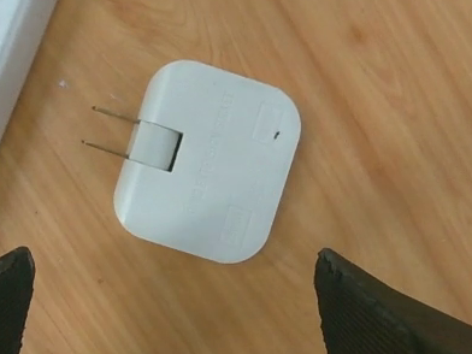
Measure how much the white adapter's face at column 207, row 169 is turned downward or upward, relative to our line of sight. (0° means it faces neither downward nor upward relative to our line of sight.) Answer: 1 degree downward
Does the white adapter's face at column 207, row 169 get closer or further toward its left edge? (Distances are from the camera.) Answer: closer
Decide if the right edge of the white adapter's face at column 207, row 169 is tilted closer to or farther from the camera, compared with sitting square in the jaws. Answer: farther from the camera
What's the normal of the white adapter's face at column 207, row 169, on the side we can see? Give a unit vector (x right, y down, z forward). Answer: [0.26, 0.02, -0.96]
